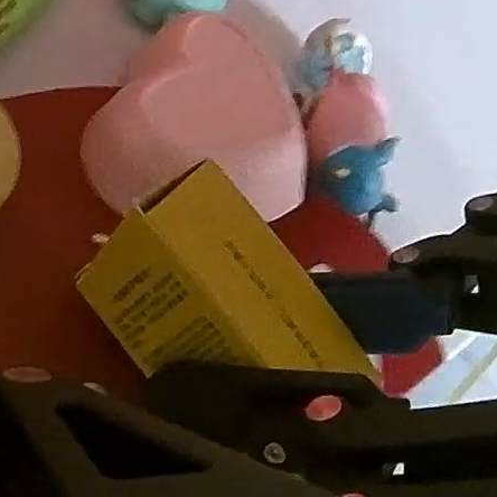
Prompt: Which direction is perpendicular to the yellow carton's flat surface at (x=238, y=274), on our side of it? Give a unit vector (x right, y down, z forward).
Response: [0.55, -0.49, -0.68]

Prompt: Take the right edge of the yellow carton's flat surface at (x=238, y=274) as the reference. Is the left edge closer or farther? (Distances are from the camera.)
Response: closer

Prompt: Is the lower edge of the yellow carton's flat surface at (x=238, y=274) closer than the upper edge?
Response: yes

